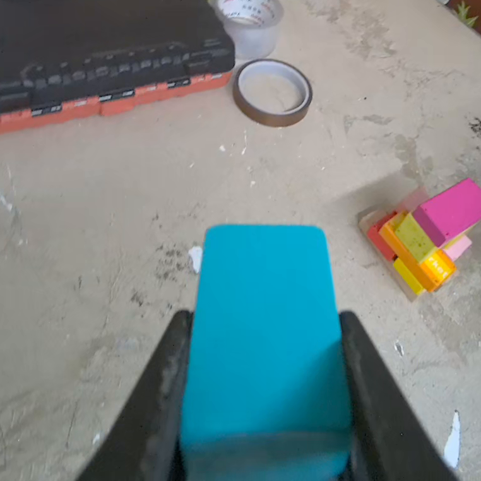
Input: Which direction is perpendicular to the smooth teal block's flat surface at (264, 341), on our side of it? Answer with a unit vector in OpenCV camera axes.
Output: x=-0.01, y=-0.63, z=-0.78
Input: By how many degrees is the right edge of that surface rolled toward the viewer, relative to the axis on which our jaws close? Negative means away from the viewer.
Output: -1
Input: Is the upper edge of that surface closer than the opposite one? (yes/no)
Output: No.
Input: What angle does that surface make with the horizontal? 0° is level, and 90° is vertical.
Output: 14 degrees.
